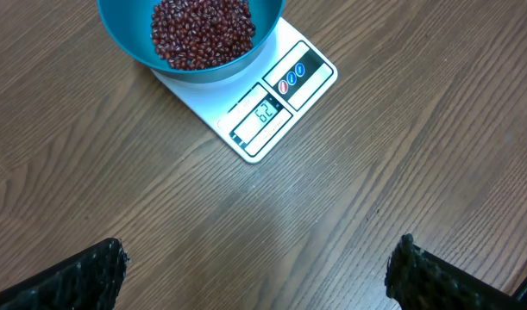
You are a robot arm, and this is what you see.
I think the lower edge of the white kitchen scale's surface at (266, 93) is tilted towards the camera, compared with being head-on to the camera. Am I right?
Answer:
yes
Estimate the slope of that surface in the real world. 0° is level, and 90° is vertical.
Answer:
6 degrees
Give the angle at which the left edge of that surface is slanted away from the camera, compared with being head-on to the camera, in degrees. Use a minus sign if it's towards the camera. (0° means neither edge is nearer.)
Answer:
-6
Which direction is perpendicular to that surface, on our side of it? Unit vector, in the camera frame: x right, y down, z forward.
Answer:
x=0.09, y=-0.08, z=-0.99
